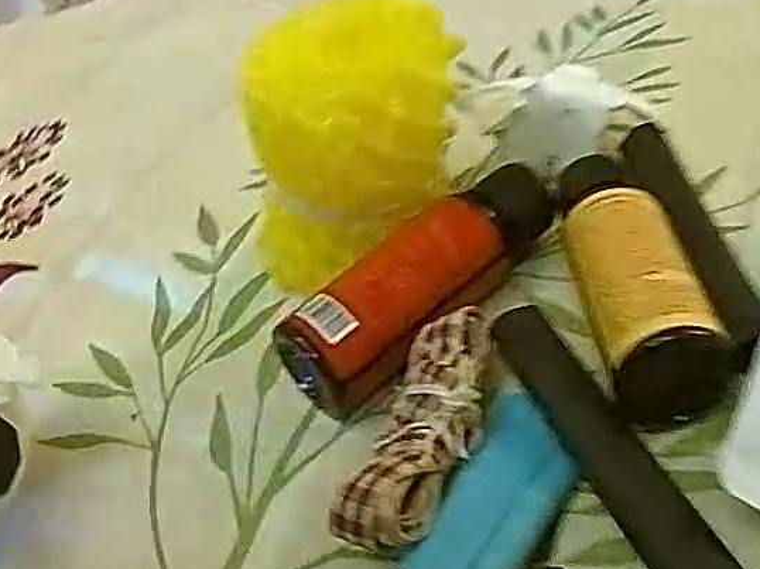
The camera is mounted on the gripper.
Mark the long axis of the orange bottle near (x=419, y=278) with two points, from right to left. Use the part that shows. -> (x=546, y=177) and (x=297, y=383)
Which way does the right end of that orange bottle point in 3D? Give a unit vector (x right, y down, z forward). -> (0.72, -0.57, 0.39)
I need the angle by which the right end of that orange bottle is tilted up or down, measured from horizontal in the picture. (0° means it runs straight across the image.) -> 39 degrees up
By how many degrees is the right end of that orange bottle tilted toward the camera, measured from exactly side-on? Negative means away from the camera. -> -26
